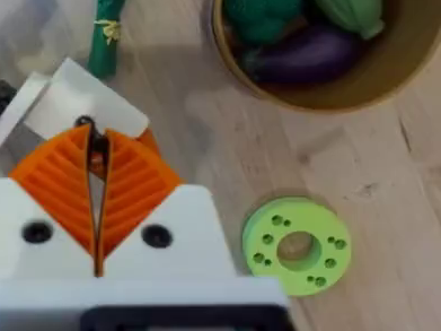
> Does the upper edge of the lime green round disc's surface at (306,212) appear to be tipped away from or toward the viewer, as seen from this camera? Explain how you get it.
Normal (right, down, forward): [0.18, 0.26, -0.95]
Result: toward the viewer
